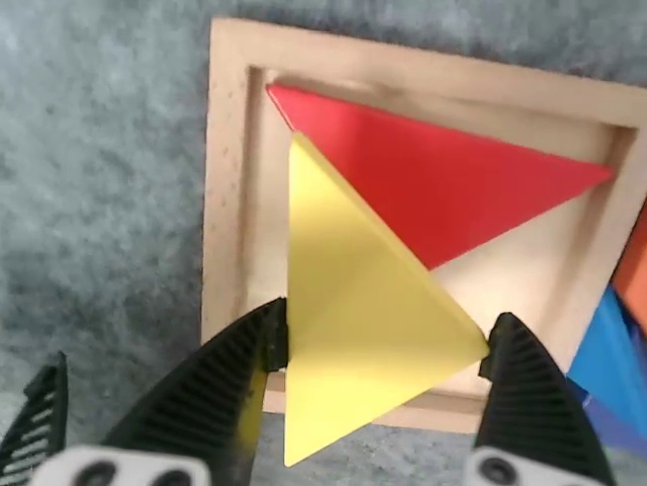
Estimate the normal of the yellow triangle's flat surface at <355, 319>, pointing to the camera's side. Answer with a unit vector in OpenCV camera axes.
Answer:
(-0.19, 0.44, -0.88)
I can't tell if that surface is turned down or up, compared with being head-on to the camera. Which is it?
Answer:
down
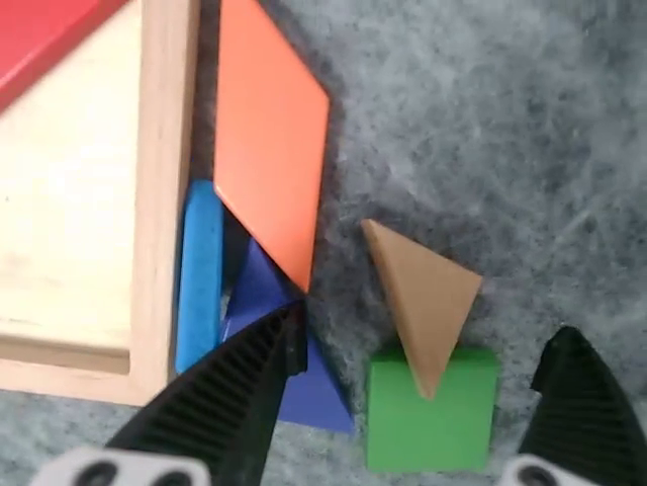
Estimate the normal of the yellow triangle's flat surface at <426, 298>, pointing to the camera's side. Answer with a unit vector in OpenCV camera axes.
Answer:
(0.02, 0.17, -0.99)
